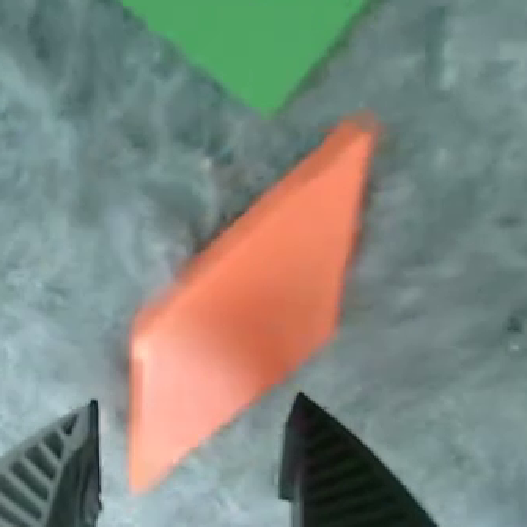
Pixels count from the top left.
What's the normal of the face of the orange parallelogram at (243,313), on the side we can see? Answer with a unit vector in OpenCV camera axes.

[0.26, 0.35, -0.90]

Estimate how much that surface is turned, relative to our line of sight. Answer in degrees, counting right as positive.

15

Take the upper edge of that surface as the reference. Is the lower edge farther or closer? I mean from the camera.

Farther

